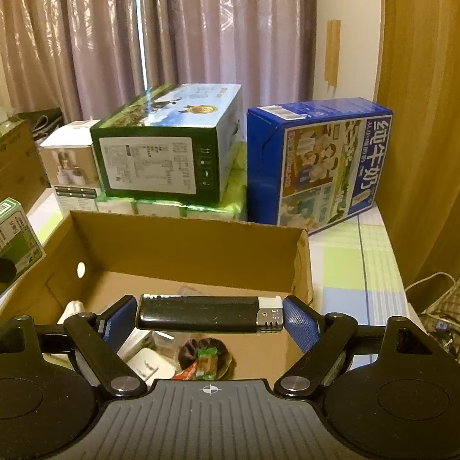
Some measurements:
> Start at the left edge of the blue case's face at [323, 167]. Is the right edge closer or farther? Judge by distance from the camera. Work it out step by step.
Normal (right, down, forward): x=0.46, y=0.55, z=-0.70
Result: Farther
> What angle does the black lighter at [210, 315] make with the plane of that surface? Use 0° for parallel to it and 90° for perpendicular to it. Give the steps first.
Ends: right [284, 314]; left [136, 313]
Axis, left to right (right, down, forward): x=1.00, y=0.00, z=0.04
Other normal: x=0.46, y=0.55, z=-0.70
Result: 26 deg
